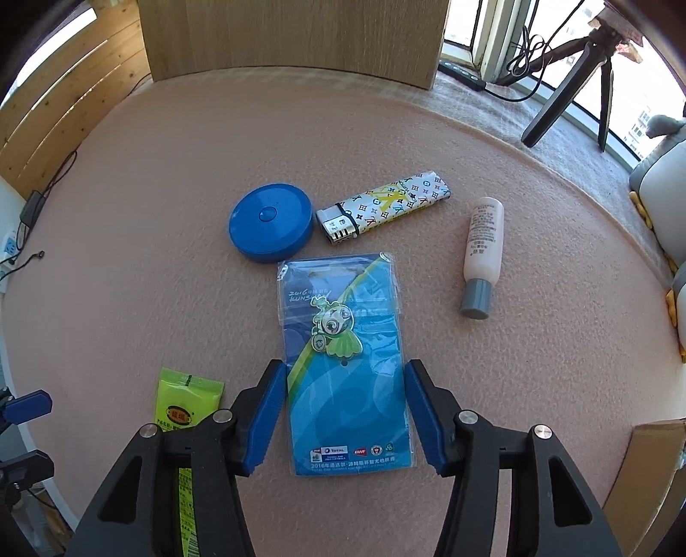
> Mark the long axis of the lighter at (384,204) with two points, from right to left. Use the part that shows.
(446,181) and (323,231)
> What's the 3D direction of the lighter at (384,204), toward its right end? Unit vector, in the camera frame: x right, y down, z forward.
[0.89, -0.43, 0.12]
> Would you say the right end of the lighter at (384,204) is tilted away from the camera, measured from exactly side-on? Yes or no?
yes
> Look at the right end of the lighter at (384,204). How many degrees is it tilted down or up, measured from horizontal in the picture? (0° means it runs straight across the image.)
up by 22°
